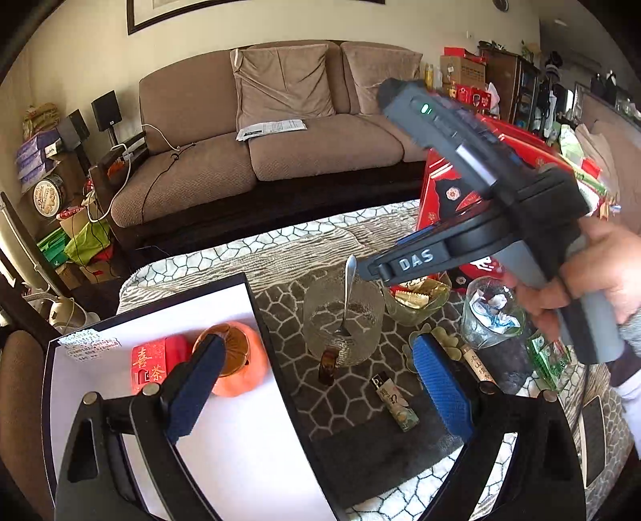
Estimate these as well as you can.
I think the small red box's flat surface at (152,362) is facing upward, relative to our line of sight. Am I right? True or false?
true
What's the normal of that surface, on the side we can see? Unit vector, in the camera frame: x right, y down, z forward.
x=-0.03, y=-0.72, z=-0.69
